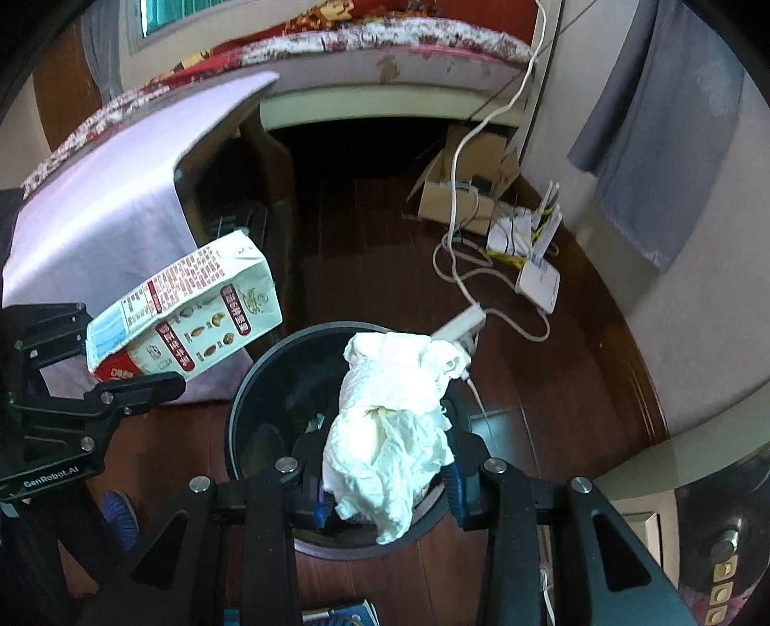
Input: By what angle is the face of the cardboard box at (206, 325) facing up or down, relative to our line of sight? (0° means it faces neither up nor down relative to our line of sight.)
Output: down by 36 degrees
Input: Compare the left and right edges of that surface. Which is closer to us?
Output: the left edge
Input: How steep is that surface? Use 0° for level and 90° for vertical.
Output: 80 degrees
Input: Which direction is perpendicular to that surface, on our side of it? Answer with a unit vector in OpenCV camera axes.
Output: (0.61, 0.55, -0.57)
